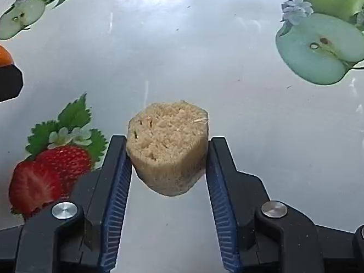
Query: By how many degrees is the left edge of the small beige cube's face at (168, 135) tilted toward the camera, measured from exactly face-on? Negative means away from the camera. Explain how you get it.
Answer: Normal (right, down, forward): [-0.09, -0.54, -0.84]
Result: -8
